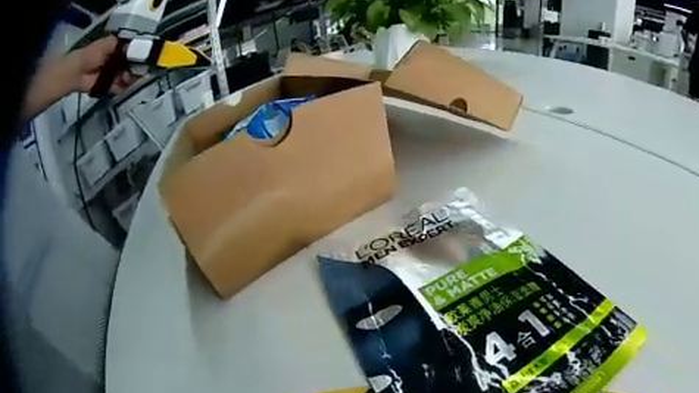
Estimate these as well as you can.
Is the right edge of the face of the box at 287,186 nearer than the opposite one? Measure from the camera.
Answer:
No
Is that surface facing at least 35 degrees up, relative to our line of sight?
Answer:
No
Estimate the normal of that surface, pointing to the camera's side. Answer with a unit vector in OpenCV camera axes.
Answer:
x=0.44, y=0.34, z=-0.83
